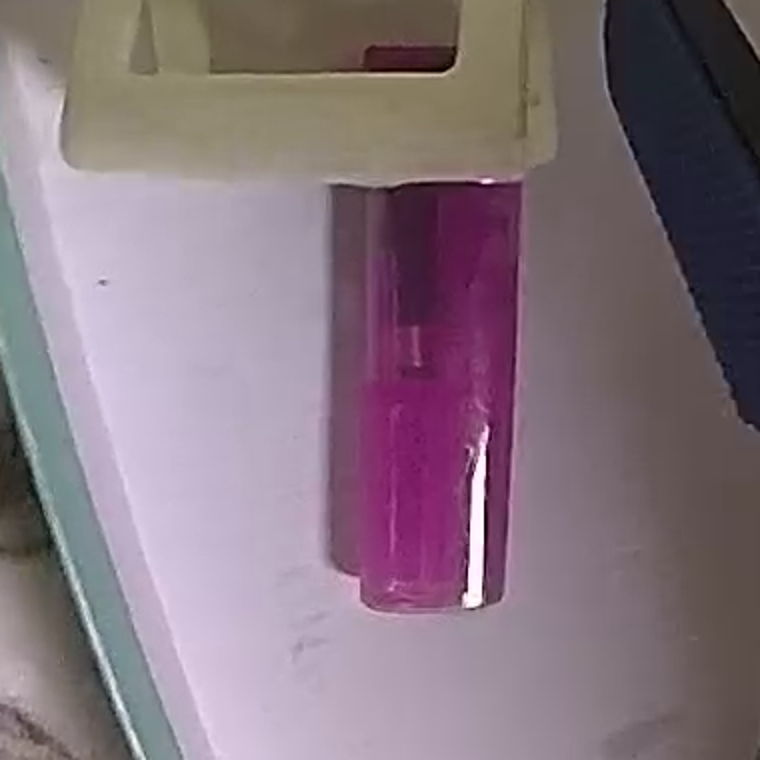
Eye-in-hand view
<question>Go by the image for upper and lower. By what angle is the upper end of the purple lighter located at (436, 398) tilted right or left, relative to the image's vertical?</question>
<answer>3° right</answer>
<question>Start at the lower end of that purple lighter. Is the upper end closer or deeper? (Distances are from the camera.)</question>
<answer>Closer</answer>
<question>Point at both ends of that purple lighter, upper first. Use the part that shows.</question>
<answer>(444, 181) and (424, 611)</answer>
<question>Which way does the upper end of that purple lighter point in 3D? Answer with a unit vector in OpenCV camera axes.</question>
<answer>x=0.02, y=-0.95, z=-0.31</answer>
